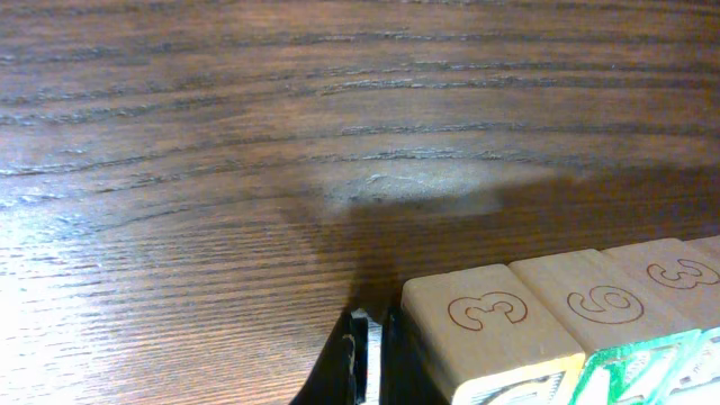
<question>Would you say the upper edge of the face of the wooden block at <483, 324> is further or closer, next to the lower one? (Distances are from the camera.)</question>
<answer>further</answer>
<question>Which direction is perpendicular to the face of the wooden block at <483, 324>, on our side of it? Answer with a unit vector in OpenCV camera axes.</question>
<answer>x=0.01, y=-0.85, z=-0.52</answer>
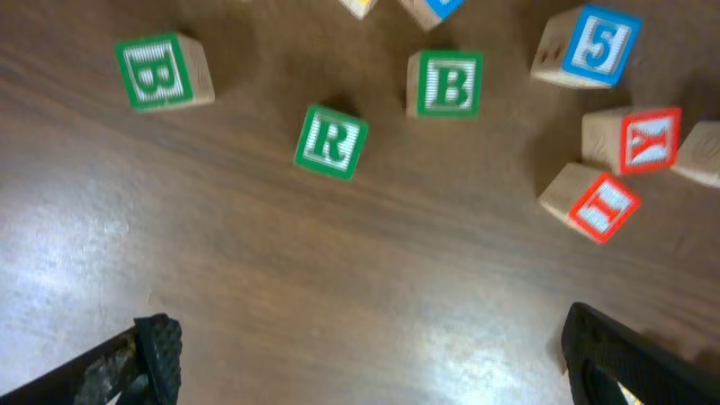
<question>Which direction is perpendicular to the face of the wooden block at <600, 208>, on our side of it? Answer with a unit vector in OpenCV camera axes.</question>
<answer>x=0.02, y=0.28, z=-0.96</answer>
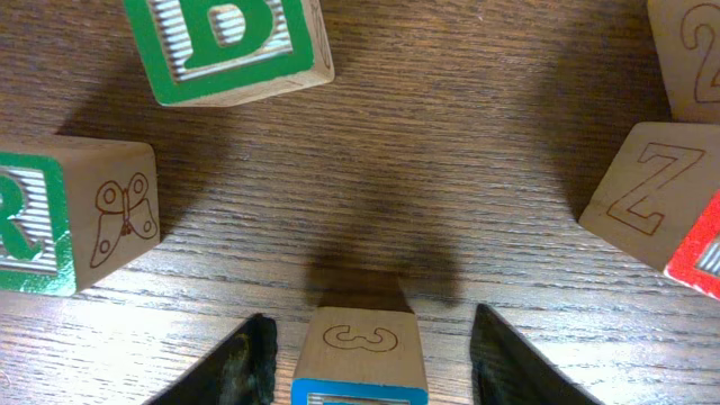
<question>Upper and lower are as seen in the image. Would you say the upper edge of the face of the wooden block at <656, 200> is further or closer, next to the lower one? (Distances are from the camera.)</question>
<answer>further</answer>
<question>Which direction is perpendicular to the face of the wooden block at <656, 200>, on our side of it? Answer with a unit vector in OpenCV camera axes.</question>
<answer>x=-0.95, y=-0.31, z=-0.03</answer>
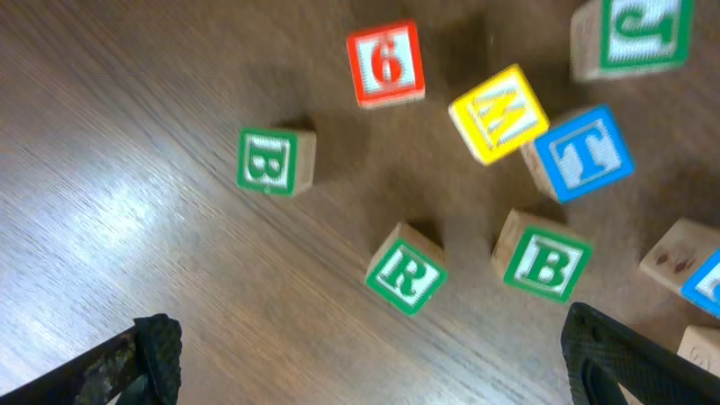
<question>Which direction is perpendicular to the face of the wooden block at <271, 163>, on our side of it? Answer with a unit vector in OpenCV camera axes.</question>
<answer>x=-0.19, y=0.21, z=-0.96</answer>
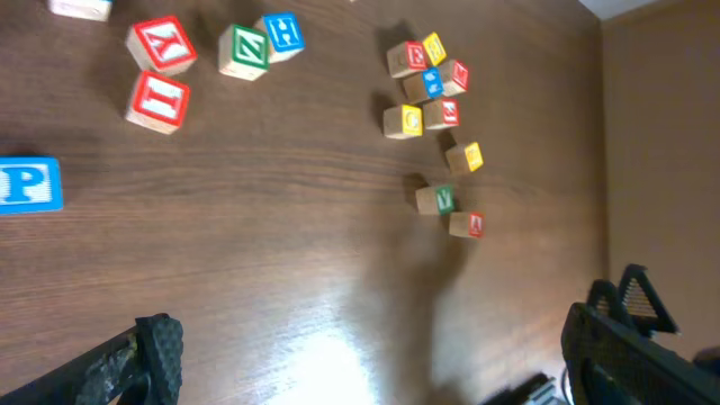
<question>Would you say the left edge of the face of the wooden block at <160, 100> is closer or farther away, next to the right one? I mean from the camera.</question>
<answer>closer</answer>
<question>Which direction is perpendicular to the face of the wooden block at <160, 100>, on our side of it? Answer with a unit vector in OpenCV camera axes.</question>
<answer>x=0.63, y=-0.01, z=-0.77</answer>
